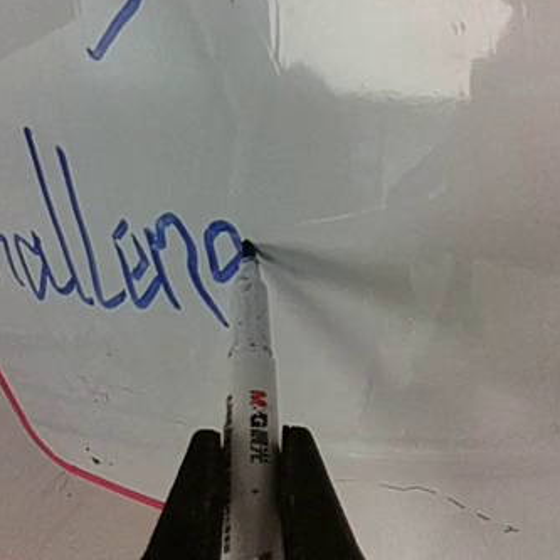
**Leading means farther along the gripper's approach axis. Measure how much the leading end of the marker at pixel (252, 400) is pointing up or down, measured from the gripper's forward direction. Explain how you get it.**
Ends: upper (250, 241); lower (254, 559)
Axis, lower to upper (right, down, forward): [-0.05, -0.61, 0.79]
Fingers: [-0.04, -0.62, 0.78]
Result: Down by 1°

